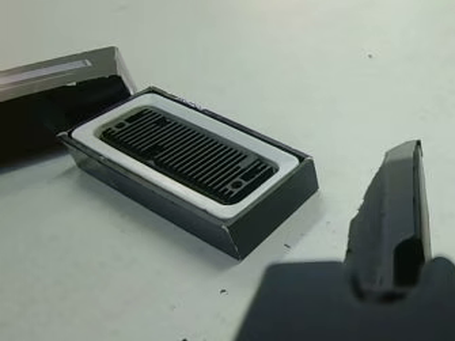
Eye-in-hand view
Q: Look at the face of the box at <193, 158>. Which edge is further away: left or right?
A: left
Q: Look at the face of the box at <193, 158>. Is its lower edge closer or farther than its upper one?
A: closer
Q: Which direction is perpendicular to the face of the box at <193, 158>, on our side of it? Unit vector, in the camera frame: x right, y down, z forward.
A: (-0.26, -0.72, -0.64)
